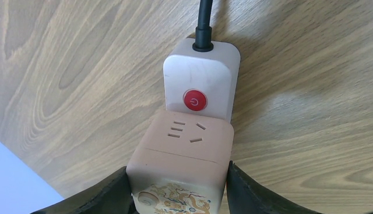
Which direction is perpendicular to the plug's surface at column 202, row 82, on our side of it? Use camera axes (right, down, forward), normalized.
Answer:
[-0.35, 0.51, -0.78]
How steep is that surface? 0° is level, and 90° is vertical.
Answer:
7°
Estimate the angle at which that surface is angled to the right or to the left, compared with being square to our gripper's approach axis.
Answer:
21° to the left
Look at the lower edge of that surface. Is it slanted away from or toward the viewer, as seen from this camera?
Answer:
away from the viewer
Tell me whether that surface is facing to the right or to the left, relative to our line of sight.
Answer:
to the left
